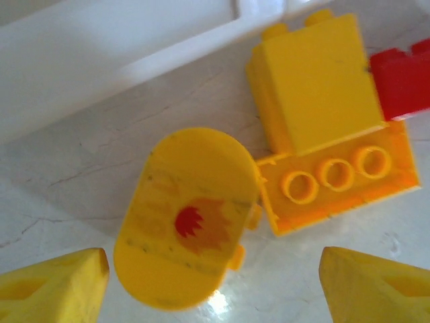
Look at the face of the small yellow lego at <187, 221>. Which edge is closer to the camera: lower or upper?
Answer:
The upper edge.
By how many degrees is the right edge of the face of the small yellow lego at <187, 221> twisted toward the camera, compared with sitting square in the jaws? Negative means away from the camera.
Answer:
-2
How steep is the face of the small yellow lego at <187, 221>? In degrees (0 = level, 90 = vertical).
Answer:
1 degree.
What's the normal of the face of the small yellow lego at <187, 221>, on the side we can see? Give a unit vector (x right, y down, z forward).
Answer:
(0.06, 0.08, -1.00)
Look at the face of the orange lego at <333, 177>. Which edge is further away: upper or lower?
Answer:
The lower edge.
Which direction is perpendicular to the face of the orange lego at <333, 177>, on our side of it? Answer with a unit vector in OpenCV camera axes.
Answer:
(0.06, 0.08, -0.99)
